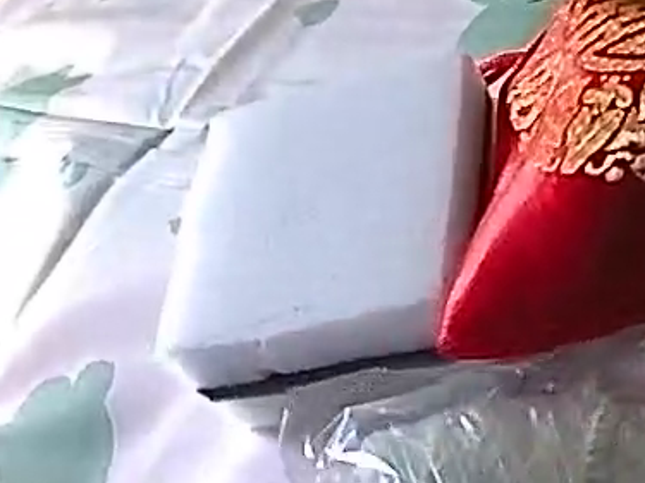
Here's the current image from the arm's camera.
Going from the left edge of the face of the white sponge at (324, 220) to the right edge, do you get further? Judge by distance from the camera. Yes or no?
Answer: no
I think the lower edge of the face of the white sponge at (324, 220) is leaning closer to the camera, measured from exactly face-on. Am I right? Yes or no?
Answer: yes
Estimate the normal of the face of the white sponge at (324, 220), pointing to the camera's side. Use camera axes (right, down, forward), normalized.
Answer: [-0.50, -0.58, -0.65]
